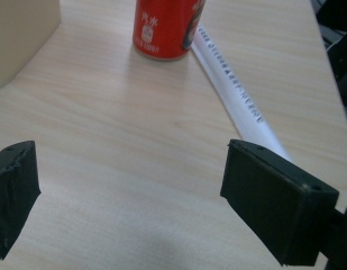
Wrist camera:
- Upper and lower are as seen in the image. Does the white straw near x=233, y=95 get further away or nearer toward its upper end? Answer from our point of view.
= further away
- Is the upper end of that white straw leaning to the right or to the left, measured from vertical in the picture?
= left
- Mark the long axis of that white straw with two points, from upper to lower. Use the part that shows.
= x=191, y=29 and x=278, y=165
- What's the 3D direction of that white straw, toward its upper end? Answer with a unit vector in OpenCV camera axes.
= x=-0.32, y=-0.82, z=0.48
